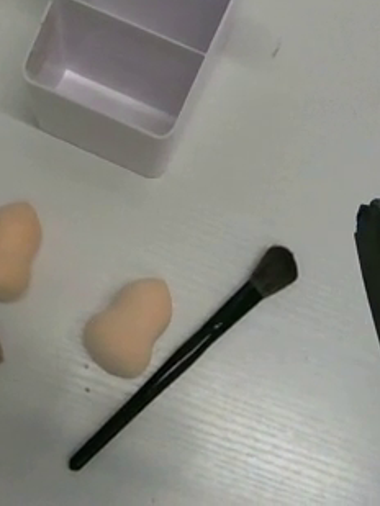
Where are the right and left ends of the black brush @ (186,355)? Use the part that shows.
(291,253) and (70,468)
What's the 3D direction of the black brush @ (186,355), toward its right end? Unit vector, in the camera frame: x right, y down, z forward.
[0.73, -0.65, 0.22]
